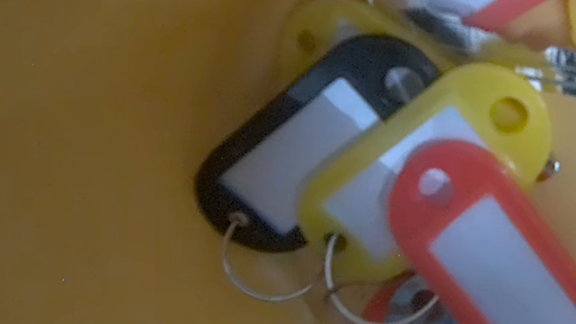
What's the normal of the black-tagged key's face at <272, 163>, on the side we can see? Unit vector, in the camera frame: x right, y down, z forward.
(-0.44, 0.31, -0.84)
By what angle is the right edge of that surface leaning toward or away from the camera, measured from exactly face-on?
29° toward
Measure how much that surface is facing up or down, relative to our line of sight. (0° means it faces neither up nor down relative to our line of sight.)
21° down
